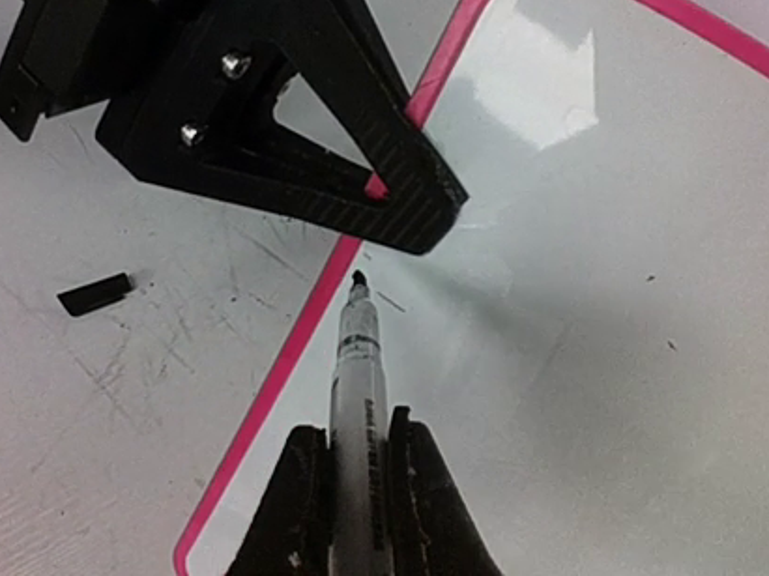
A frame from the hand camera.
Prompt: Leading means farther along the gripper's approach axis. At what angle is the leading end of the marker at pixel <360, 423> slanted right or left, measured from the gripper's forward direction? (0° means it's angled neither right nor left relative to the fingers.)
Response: Right by 1 degree.

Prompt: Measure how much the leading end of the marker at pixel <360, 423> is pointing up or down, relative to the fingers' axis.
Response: Down by 12 degrees.

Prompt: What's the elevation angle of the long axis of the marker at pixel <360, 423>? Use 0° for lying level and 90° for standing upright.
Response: 31 degrees.

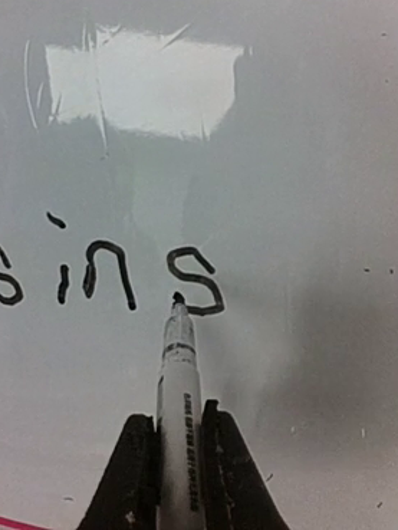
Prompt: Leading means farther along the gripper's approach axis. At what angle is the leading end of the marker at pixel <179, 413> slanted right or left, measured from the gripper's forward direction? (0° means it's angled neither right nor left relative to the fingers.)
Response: Right by 1 degree.

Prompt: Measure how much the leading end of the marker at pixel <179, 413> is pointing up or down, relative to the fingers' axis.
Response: Down by 18 degrees.

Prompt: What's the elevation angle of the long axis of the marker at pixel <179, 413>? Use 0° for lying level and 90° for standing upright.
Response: 31 degrees.

